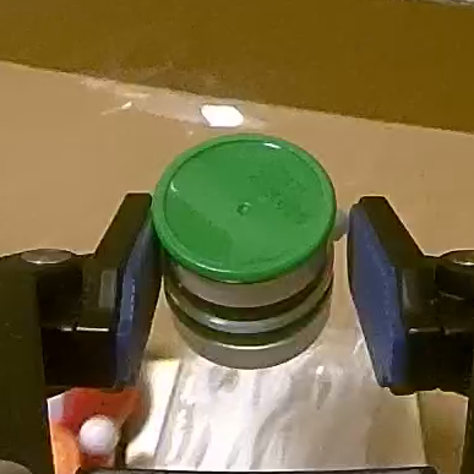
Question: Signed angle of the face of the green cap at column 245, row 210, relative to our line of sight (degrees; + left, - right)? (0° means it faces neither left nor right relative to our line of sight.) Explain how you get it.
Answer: Normal (right, down, forward): x=-0.03, y=-0.59, z=-0.80
Result: 2

